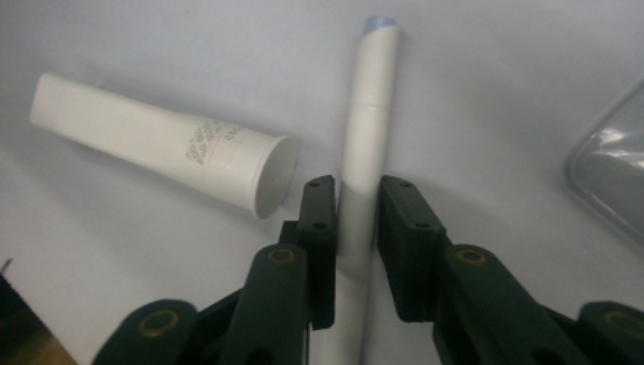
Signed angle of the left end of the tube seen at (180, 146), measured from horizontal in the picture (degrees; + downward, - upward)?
-19
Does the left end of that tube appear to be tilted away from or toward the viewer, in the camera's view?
away
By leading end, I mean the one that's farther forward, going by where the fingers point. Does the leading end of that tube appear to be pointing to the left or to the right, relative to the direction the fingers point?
left
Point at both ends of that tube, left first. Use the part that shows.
(34, 96) and (288, 184)
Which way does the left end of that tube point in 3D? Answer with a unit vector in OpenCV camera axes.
[-0.93, -0.31, 0.21]
